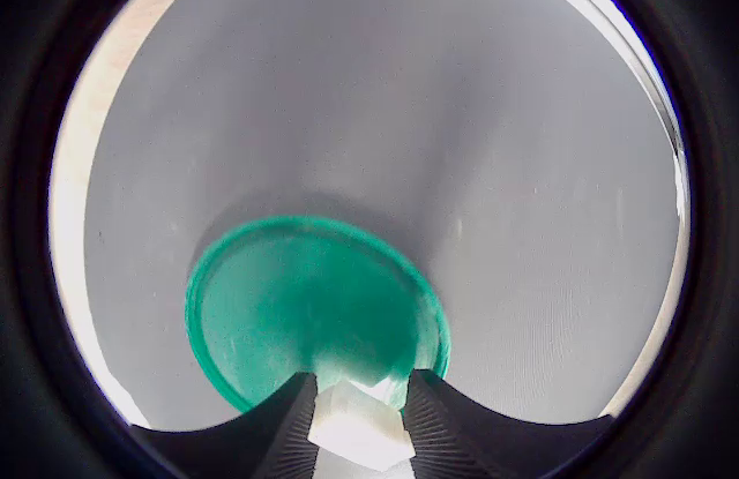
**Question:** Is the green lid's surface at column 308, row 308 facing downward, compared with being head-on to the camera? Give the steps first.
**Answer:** Normal (right, down, forward): x=0.01, y=0.13, z=-0.99
Result: Yes

